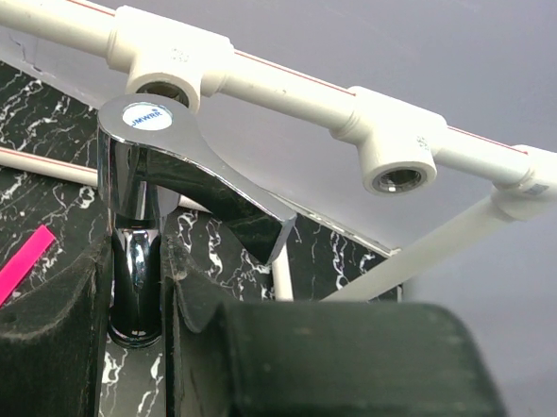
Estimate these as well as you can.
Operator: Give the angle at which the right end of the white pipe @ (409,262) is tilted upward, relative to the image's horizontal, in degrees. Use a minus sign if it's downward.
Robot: 30
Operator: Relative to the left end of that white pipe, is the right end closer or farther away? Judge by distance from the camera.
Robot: Closer.
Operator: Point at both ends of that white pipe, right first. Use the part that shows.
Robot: (502,208) and (329,308)
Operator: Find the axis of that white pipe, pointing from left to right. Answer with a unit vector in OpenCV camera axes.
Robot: x=0.47, y=-0.53, z=-0.71
